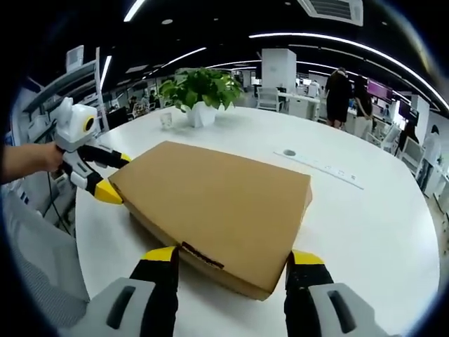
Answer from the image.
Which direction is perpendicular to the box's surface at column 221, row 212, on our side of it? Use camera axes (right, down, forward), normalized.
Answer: [-0.08, -0.83, -0.55]
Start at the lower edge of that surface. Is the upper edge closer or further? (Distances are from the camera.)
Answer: Further.
